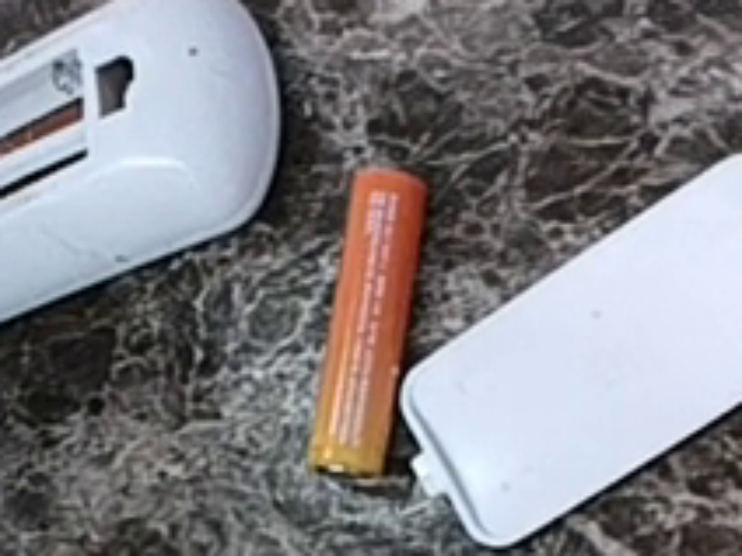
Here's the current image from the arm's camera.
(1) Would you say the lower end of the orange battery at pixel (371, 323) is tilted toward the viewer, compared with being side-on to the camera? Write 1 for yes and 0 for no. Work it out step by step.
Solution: Ends: lower (345, 475); upper (394, 170)
Axis, upper to lower (right, down, forward): (-0.16, 0.94, -0.29)
Result: 1
